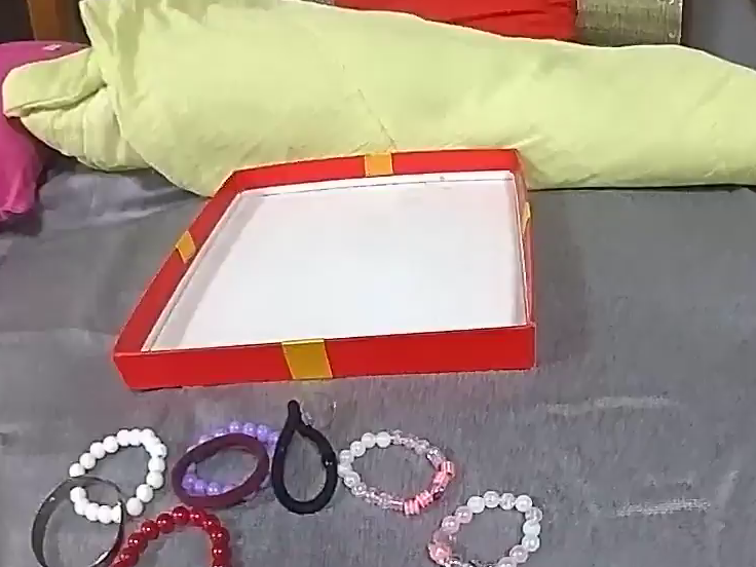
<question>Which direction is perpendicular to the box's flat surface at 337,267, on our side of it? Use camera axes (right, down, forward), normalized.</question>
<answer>(-0.15, -0.83, -0.54)</answer>
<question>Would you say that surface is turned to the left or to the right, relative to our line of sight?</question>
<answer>to the left</answer>
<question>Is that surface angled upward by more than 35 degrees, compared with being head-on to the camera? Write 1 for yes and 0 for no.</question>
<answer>1</answer>
